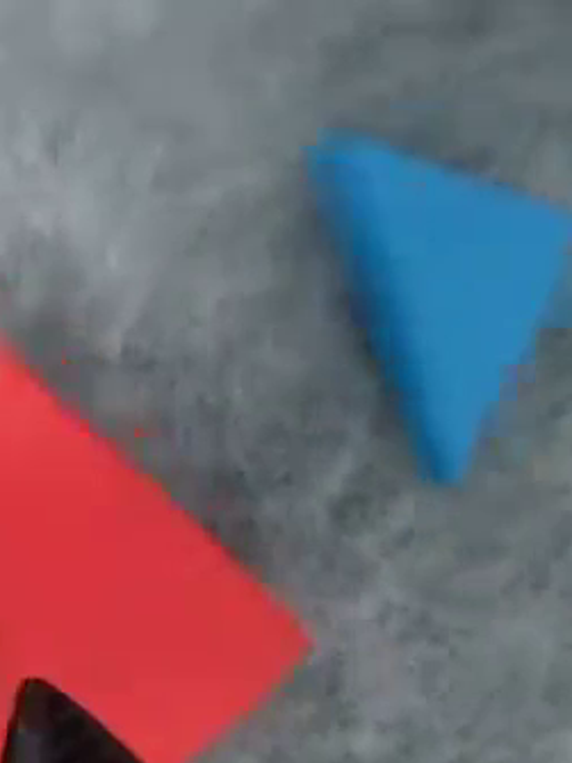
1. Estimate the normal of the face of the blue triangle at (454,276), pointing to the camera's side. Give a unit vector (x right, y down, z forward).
[0.47, 0.16, -0.87]
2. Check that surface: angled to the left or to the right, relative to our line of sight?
to the right
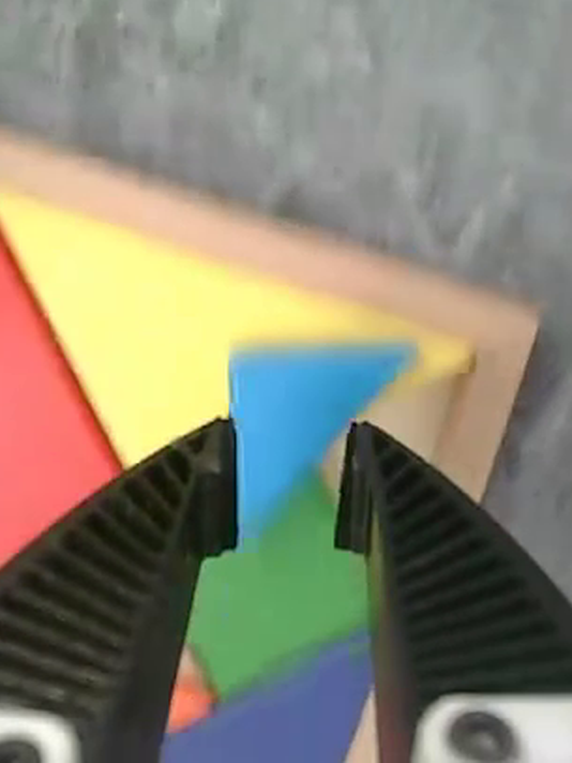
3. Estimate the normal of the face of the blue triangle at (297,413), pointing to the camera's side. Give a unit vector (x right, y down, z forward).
[0.03, 0.16, -0.99]
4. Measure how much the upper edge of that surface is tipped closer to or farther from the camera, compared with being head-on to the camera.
closer to the camera by 11 degrees
